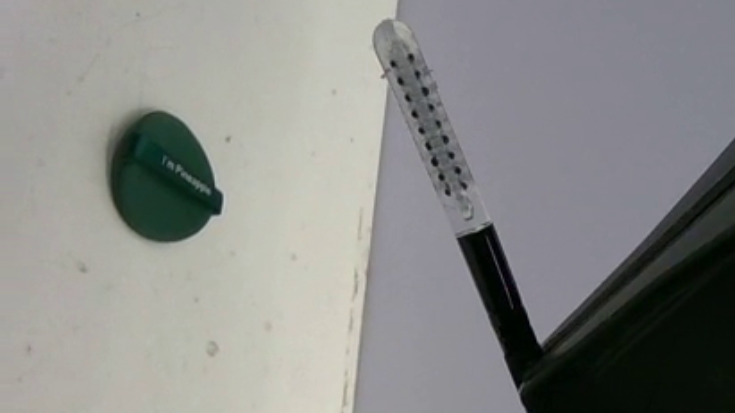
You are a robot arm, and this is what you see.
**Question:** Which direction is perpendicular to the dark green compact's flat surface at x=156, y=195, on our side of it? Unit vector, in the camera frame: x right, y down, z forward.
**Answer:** (0.81, 0.25, -0.53)

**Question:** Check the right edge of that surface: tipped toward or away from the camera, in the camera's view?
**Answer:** Away from the camera

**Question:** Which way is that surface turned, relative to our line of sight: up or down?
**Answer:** Down

